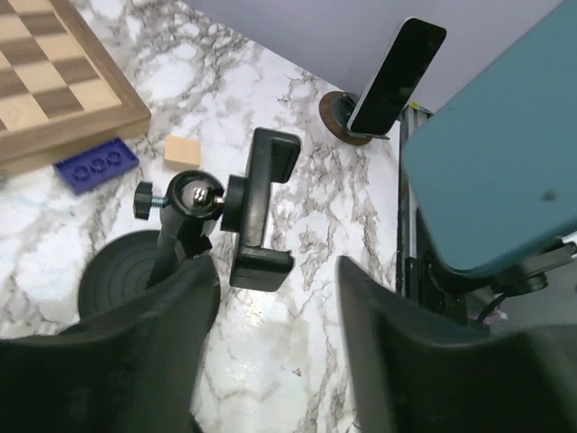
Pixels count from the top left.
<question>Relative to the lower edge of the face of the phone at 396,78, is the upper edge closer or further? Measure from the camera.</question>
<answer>Closer.</answer>
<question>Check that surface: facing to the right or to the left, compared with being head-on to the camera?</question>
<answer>Right.</answer>
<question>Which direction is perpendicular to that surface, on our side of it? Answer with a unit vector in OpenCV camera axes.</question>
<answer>(0.27, 0.74, -0.61)</answer>
